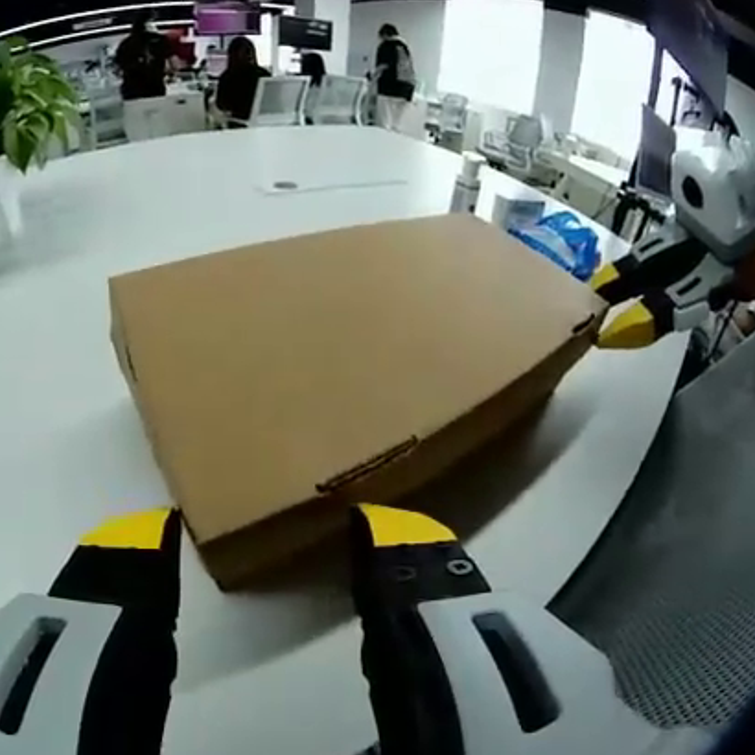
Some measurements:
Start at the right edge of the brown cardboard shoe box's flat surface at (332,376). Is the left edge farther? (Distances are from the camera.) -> no
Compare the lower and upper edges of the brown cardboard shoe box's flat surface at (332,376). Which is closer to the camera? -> lower
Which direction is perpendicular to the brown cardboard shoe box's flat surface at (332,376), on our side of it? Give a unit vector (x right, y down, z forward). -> [0.21, -0.69, -0.69]
